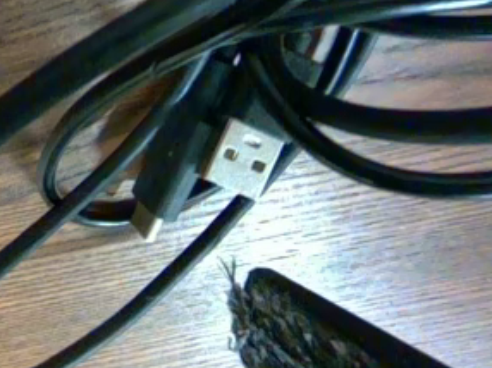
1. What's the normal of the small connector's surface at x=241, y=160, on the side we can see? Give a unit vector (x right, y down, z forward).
x=0.36, y=0.48, z=-0.80
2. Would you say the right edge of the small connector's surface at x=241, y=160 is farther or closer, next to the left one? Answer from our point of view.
Farther
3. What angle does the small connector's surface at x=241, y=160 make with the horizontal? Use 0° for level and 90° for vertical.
8°
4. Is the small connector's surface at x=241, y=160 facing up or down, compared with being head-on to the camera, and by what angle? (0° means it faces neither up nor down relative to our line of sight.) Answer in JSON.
{"direction": "down", "degrees": 29}
